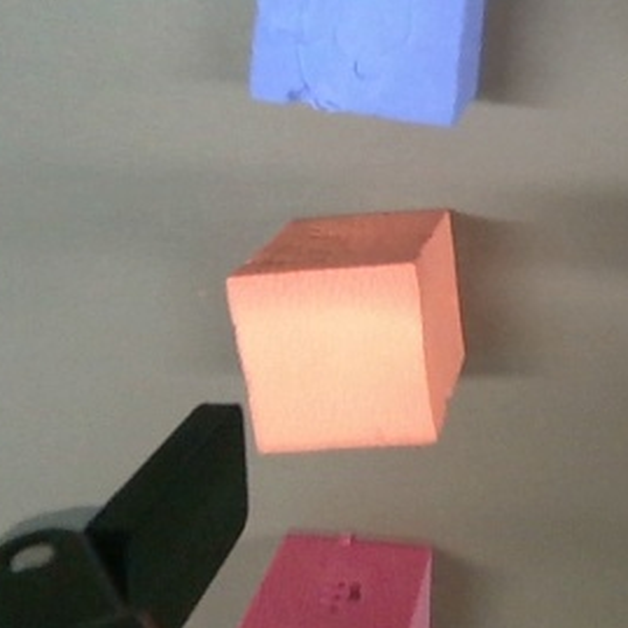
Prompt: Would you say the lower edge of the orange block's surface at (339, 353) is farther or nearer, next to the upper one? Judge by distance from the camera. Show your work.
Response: Normal (right, down, forward): x=-0.26, y=0.38, z=-0.89
Result: Farther

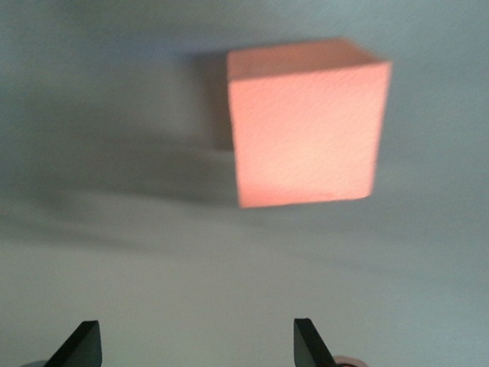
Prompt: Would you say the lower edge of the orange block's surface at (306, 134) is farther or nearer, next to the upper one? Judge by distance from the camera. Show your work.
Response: Normal (right, down, forward): x=0.03, y=0.52, z=-0.85
Result: Farther

